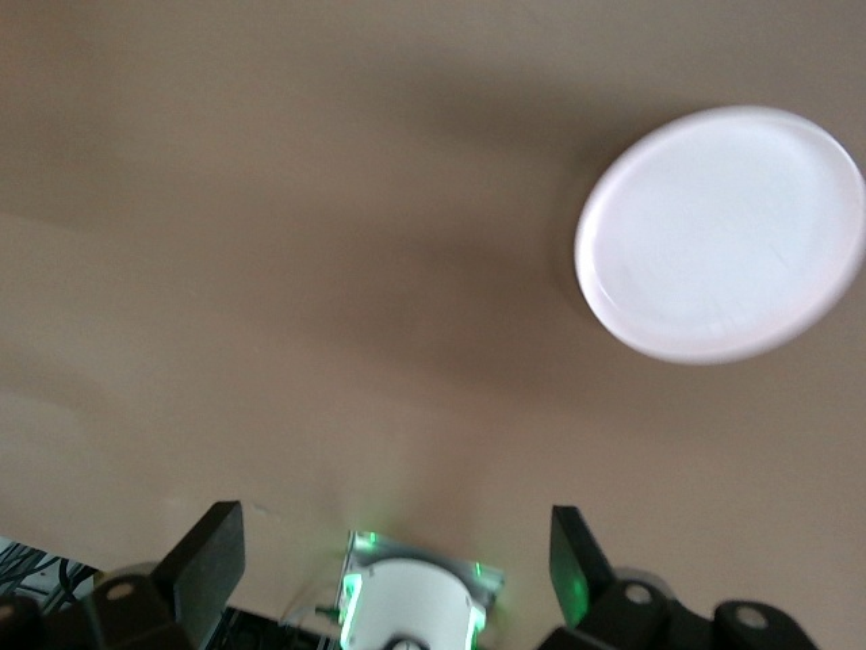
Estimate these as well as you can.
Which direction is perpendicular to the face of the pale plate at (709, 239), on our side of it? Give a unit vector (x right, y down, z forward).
x=-0.17, y=0.52, z=-0.84
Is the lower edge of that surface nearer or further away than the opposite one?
further away
